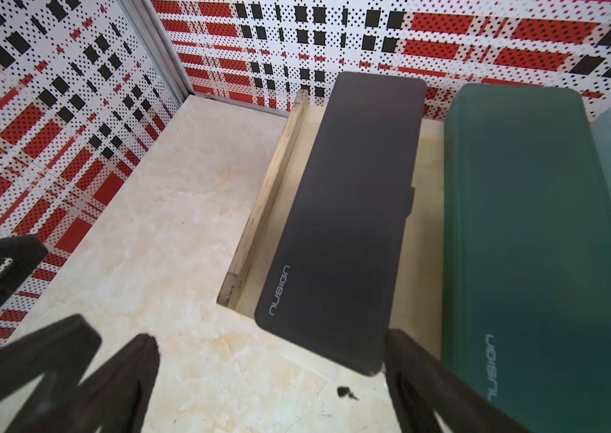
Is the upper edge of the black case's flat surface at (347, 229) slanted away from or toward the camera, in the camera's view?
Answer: away
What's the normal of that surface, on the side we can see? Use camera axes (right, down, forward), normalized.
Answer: [-0.04, -0.44, -0.89]
